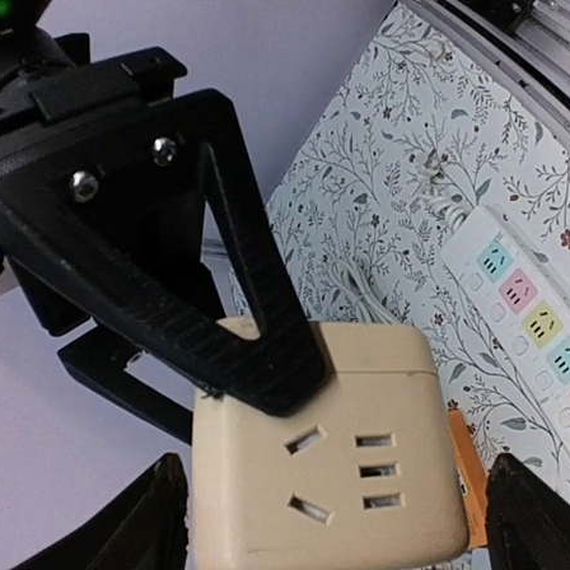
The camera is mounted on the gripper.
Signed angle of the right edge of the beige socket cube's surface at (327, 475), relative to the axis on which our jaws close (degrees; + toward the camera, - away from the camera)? -13
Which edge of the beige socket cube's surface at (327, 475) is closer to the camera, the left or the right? the left edge
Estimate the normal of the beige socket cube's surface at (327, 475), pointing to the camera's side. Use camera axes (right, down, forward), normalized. [0.12, -0.53, -0.84]
